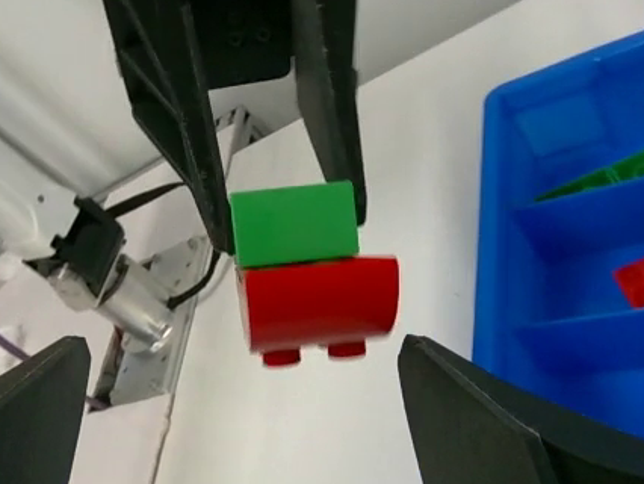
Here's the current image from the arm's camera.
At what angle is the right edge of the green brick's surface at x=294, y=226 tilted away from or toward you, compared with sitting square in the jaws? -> away from me by 4 degrees
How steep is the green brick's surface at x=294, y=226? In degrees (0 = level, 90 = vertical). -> 58 degrees
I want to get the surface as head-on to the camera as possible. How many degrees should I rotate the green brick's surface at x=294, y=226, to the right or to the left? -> turn it to the left by 8 degrees
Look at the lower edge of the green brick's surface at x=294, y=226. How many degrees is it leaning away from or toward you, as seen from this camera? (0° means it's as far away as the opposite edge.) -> toward me by 4 degrees
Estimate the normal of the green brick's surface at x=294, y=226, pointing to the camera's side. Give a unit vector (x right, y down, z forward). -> [0.18, -0.05, -0.98]
